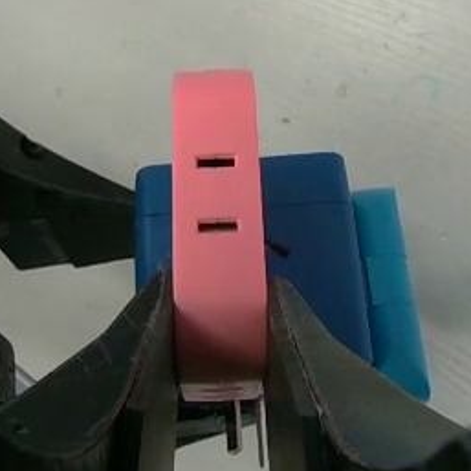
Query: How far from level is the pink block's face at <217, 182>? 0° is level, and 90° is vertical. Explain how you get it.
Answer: Normal (right, down, forward): (0.00, -0.26, -0.97)
Up: (-0.45, 0.01, -0.89)
Result: 31°
